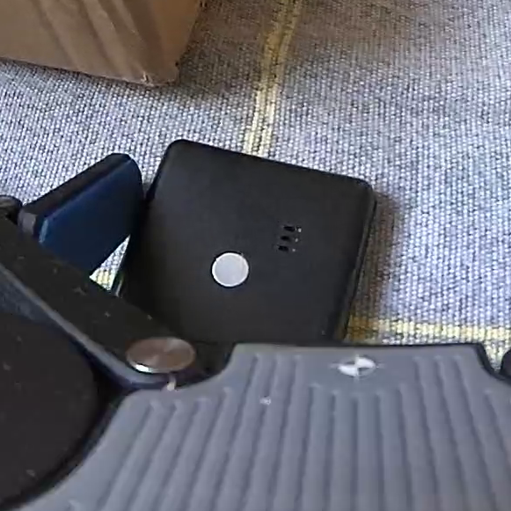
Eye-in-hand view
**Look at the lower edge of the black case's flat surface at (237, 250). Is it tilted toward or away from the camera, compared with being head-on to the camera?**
toward

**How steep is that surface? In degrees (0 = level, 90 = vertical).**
5 deg

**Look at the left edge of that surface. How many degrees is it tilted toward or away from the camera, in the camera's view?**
8 deg away

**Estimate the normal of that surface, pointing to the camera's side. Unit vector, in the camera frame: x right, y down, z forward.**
x=-0.11, y=-0.20, z=-0.97

